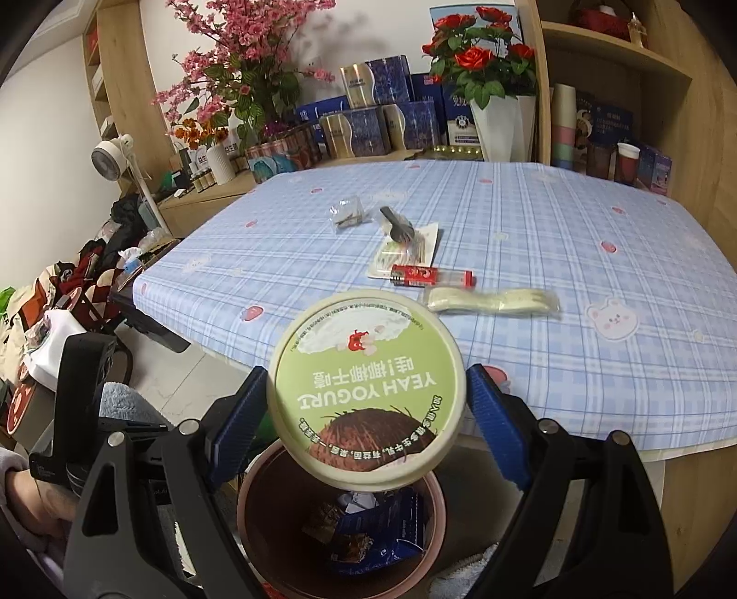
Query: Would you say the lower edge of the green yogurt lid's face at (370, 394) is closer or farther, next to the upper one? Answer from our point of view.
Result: closer
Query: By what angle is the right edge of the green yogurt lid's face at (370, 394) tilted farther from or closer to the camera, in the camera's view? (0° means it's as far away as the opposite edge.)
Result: 5 degrees closer to the camera
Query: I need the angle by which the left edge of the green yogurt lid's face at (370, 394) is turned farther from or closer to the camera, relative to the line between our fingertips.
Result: 5 degrees farther from the camera
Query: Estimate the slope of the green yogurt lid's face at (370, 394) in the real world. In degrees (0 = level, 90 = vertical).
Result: 18 degrees
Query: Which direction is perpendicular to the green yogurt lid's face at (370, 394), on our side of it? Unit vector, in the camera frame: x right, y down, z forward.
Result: x=-0.09, y=-0.50, z=-0.86
